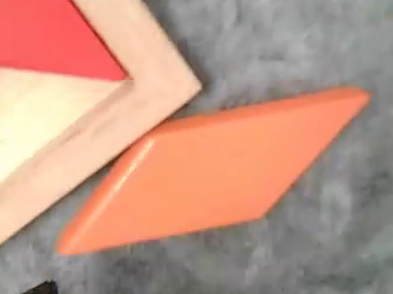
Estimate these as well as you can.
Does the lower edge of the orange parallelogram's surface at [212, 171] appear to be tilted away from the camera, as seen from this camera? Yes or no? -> Yes
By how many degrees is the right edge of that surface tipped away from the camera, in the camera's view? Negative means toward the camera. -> 19
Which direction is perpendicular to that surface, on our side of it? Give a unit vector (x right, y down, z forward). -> x=0.26, y=0.40, z=-0.88
